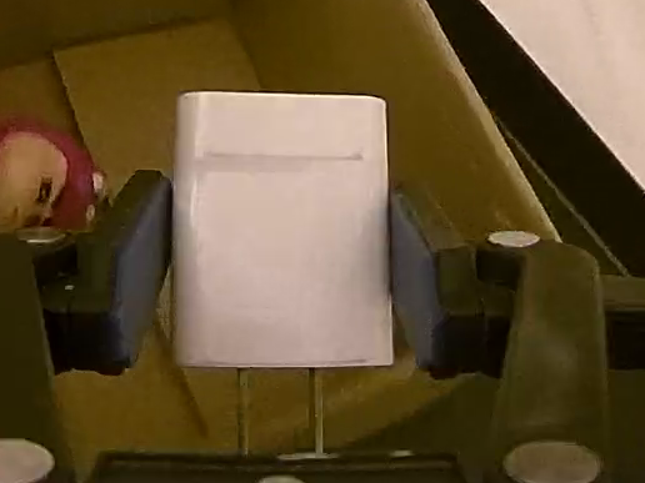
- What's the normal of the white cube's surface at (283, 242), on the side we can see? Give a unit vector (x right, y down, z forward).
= (0.12, -0.09, -0.99)
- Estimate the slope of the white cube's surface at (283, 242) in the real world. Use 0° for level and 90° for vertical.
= 16°
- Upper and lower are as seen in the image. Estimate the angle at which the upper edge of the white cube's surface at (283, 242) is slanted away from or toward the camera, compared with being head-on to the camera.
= away by 5°
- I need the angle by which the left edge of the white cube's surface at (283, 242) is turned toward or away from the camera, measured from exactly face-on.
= toward by 5°
